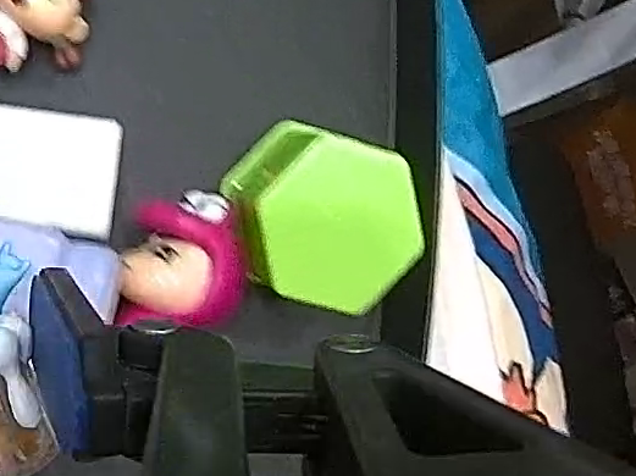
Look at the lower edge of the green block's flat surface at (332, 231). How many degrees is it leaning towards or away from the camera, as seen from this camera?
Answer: 5° away
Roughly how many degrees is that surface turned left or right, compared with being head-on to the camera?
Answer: 15° right
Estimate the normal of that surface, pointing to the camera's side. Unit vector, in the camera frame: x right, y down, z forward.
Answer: (0.24, 0.09, -0.97)
